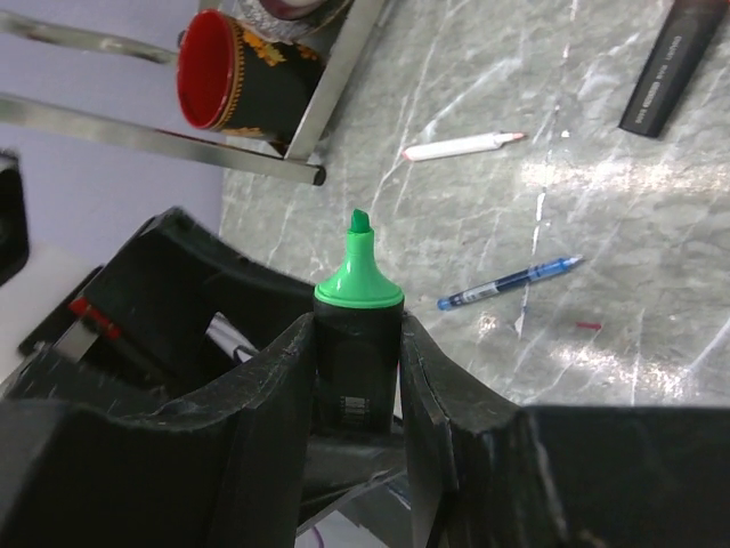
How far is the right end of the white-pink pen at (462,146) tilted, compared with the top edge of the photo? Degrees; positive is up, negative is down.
10
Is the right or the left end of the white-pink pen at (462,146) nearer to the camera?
right
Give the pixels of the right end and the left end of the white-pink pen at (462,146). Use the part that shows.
(524,135) and (403,156)
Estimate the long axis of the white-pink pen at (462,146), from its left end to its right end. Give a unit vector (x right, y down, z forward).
(0.69, 0.05, -0.73)
